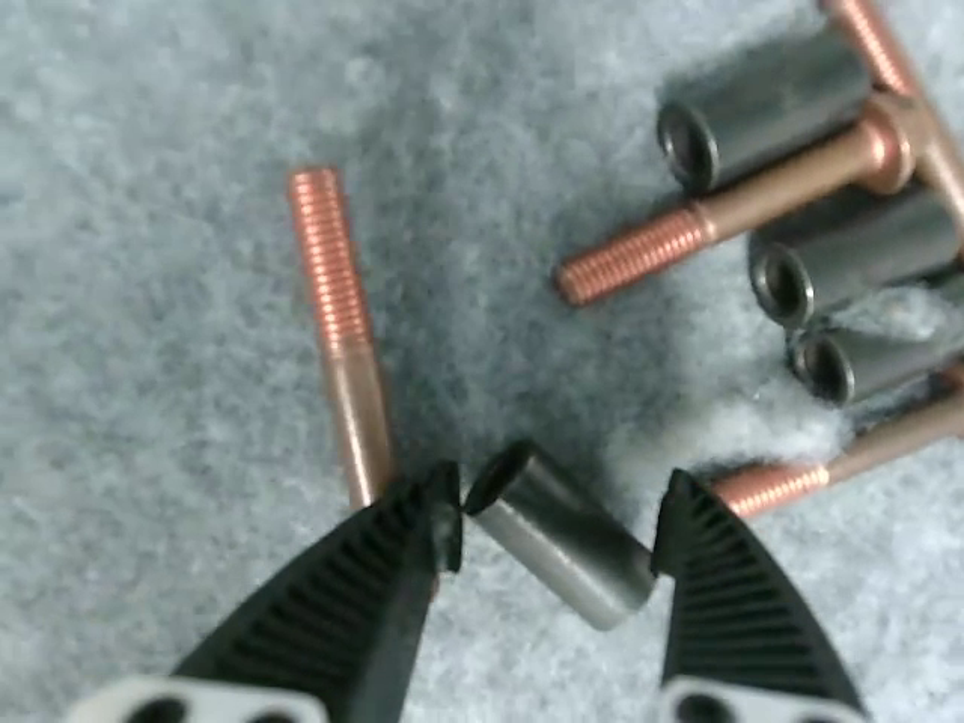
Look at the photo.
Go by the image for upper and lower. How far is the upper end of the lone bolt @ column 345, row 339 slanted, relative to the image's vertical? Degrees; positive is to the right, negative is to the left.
-11
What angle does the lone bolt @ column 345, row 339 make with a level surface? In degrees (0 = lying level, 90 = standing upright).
3 degrees
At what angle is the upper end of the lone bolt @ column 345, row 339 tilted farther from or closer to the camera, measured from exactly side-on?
closer by 8 degrees
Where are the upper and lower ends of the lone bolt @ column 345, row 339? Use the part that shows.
column 311, row 168 and column 376, row 504
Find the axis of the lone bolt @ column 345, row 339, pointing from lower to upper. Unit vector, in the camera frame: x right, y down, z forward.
[-0.15, -0.97, -0.19]
